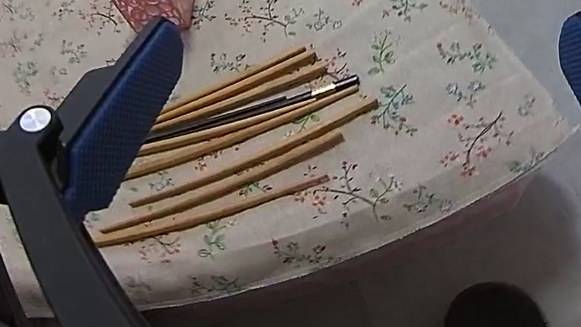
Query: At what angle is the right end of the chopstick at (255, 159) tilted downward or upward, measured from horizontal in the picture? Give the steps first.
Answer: Ends: right (377, 101); left (131, 206)
Result: 23° up
